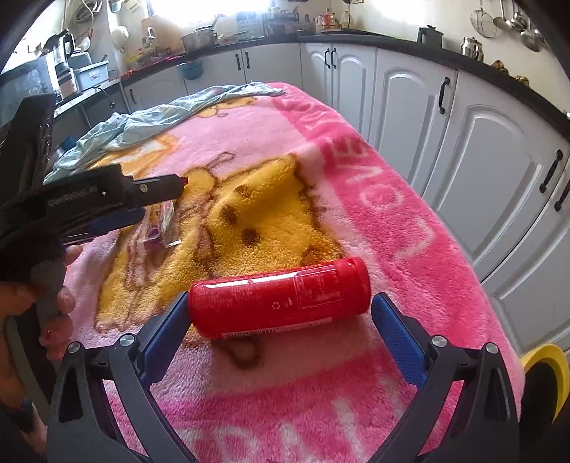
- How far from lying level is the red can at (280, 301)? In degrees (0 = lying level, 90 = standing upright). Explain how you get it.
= Ends: right (369, 280); left (189, 314)
Axis, left to right (right, down, forward): (0.98, -0.17, 0.09)
Up: (-0.07, -0.64, -0.77)
Result: 1°
